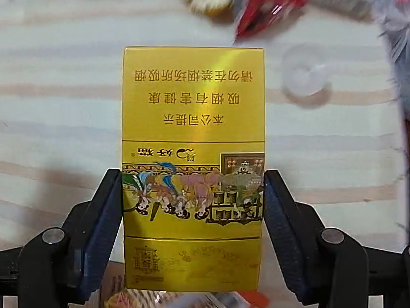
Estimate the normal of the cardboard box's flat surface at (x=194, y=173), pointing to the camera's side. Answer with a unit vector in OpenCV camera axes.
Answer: [0.04, 0.08, -1.00]
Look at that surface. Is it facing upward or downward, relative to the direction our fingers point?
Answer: Upward
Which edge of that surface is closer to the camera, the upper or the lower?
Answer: The upper edge
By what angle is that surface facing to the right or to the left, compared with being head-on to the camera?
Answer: 0°
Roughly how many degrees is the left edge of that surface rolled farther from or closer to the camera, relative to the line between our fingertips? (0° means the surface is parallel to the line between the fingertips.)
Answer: 0°
